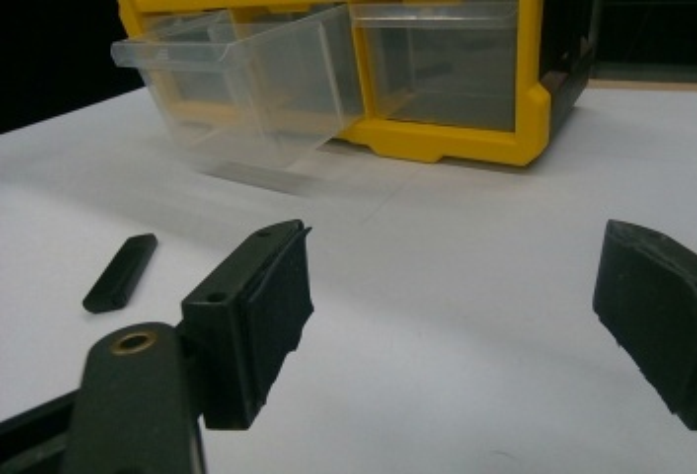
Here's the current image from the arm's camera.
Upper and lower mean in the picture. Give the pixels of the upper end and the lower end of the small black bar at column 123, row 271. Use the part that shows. column 147, row 232 and column 98, row 313
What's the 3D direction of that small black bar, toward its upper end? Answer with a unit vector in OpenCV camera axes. x=-0.06, y=-0.55, z=0.84
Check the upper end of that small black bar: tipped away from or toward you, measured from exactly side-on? away
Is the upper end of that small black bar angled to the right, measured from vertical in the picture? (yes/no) yes
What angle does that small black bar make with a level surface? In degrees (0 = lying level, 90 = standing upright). 1 deg
